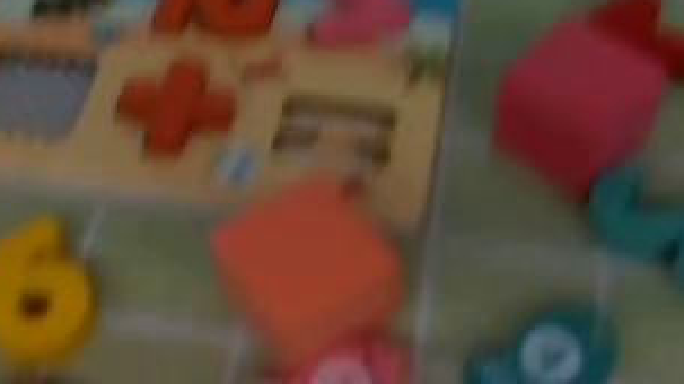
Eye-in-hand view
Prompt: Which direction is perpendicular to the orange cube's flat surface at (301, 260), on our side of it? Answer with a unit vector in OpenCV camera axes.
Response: x=0.00, y=-0.57, z=-0.82

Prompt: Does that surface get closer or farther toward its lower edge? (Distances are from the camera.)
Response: Closer.

